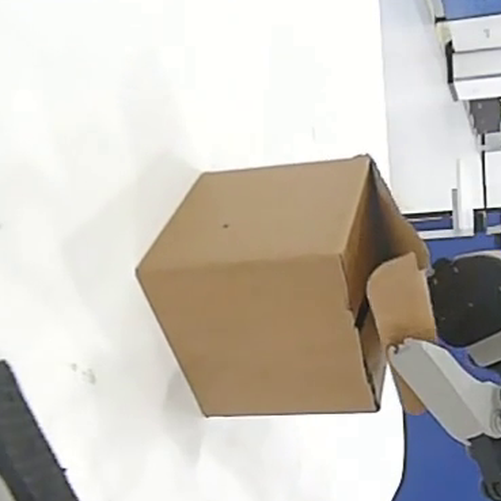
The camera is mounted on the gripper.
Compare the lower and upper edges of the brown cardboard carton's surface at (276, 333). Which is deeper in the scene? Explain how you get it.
Normal (right, down, forward): [-0.29, 0.48, -0.83]
Result: lower
